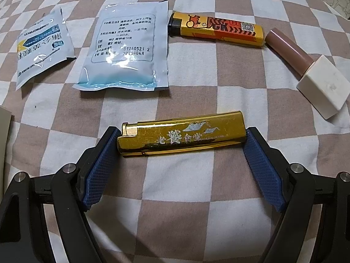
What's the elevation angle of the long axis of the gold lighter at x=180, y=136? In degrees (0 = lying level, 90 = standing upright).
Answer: 1°
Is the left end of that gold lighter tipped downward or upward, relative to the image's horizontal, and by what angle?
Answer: 7° downward
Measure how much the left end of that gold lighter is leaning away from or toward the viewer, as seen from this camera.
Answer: 0°
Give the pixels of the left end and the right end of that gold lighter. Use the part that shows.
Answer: x=116, y=142 and x=244, y=125
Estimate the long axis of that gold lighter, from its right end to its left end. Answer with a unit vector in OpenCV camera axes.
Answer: [-0.99, 0.13, 0.04]
